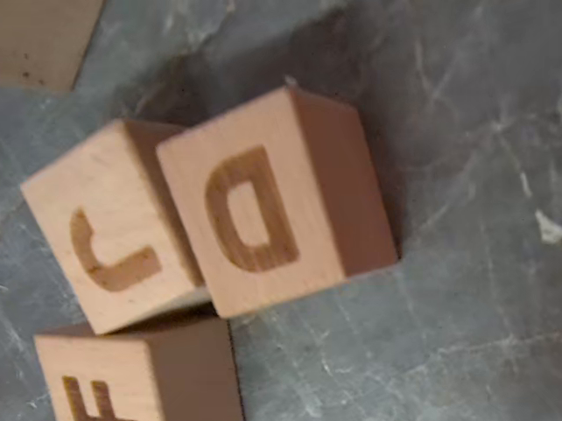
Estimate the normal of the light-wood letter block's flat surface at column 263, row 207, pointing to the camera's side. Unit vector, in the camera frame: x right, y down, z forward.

(-0.49, 0.03, -0.87)

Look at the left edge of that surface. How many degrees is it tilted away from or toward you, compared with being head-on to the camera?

away by 31°

